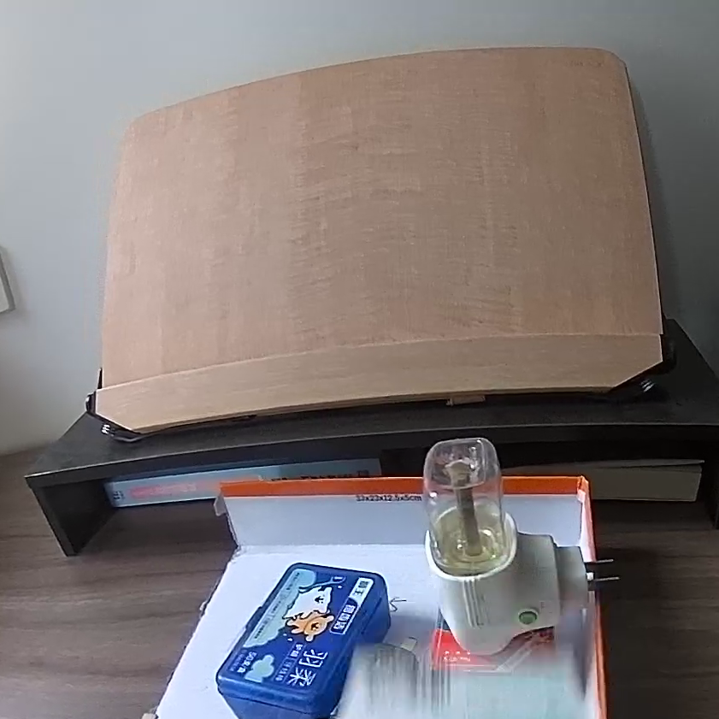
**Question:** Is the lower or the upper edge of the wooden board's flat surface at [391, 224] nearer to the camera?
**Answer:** Lower

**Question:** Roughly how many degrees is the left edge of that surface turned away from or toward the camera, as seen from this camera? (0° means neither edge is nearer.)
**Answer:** Away by 11 degrees

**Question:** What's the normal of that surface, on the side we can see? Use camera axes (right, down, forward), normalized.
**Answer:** (-0.23, -0.20, -0.95)

